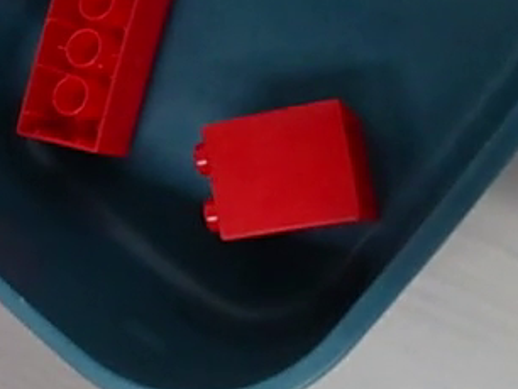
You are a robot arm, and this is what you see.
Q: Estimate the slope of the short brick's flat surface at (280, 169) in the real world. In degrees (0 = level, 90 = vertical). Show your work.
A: Normal (right, down, forward): x=-0.30, y=-0.06, z=-0.95
Up: x=-0.30, y=-0.05, z=-0.95
Result: 0°
